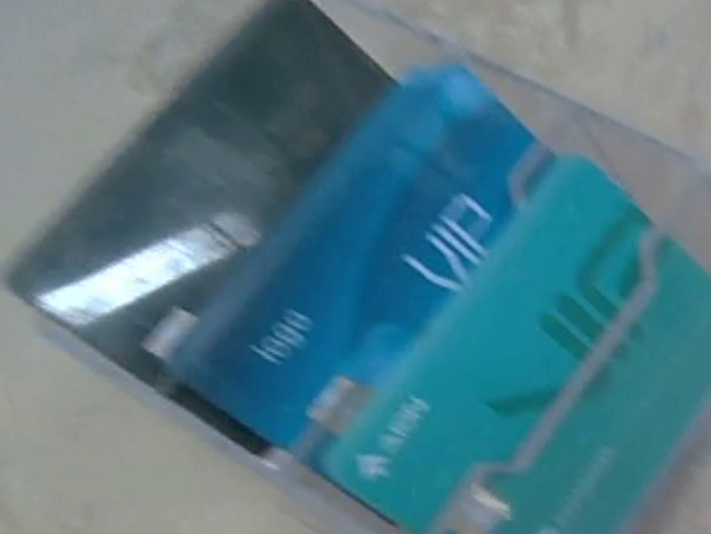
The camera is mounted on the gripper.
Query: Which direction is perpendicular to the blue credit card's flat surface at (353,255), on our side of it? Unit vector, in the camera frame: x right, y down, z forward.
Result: (0.14, -0.20, -0.97)
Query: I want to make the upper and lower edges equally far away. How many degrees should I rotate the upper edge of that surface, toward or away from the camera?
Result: turn it 12° toward the camera
